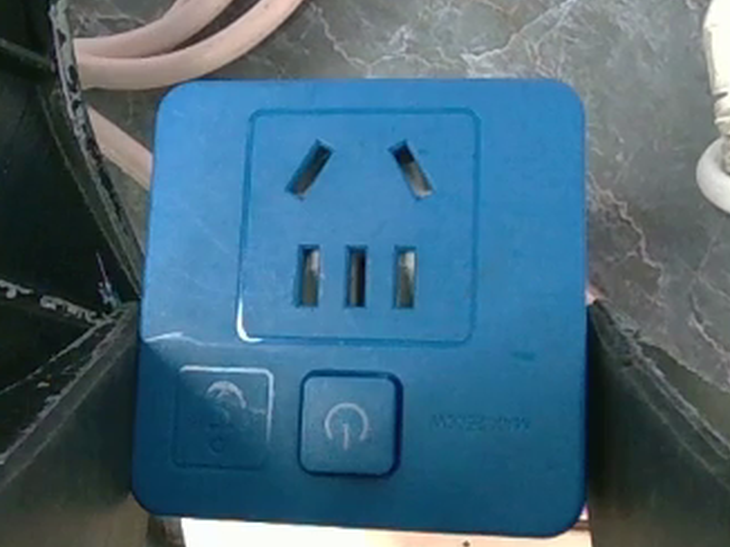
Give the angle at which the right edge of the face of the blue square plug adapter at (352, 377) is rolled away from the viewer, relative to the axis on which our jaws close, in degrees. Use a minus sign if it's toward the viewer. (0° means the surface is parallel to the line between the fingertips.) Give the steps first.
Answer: Normal (right, down, forward): (-0.13, -0.05, -0.99)
Line between the fingertips: (1.00, 0.00, -0.01)
Result: -6
